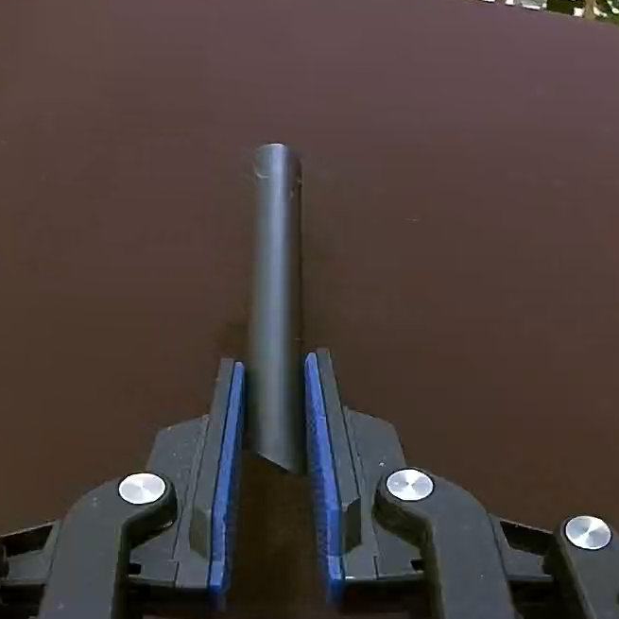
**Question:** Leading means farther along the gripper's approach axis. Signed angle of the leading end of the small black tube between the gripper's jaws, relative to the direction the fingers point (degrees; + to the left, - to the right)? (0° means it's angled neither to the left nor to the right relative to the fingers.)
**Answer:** -2

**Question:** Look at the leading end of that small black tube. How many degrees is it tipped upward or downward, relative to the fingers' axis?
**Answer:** Upward by 36°.

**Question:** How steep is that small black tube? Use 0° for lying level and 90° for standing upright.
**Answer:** 5°.

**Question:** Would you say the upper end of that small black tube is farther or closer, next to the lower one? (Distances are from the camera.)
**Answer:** Farther.

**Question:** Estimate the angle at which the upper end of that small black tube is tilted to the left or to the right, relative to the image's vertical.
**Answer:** To the right by 2°.

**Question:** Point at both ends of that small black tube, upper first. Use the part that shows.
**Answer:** x=281, y=144 and x=271, y=473

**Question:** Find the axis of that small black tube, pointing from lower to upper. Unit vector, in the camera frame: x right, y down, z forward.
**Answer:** x=-0.01, y=-0.85, z=0.52

